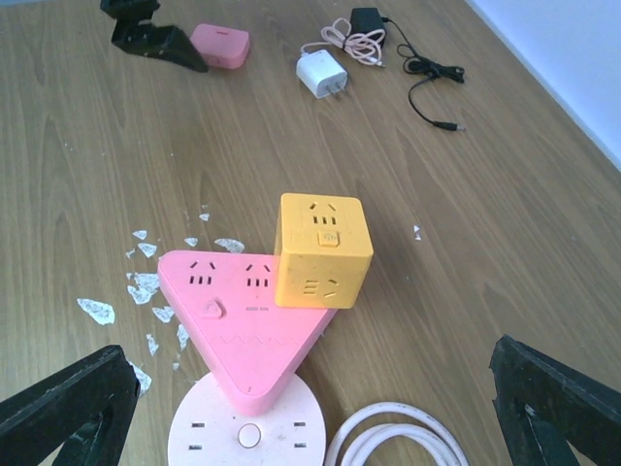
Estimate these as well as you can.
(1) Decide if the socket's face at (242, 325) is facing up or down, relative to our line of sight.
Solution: Up
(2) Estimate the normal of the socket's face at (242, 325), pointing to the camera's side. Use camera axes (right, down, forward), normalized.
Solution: x=0.13, y=-0.70, z=-0.71
